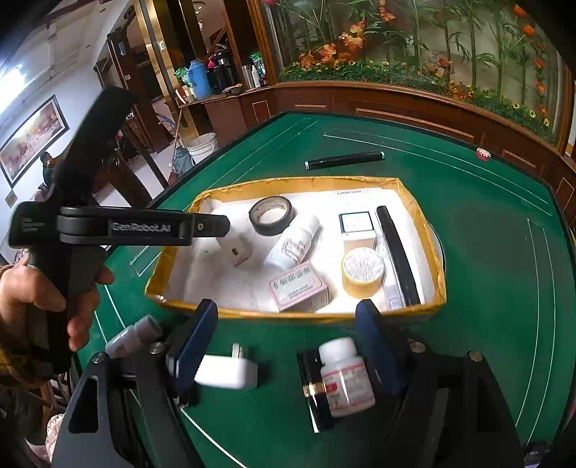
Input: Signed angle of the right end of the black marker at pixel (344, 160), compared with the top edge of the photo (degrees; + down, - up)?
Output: -8
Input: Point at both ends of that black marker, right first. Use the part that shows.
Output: (384, 155) and (304, 166)
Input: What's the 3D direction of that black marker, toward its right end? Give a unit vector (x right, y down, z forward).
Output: [0.98, -0.19, -0.07]
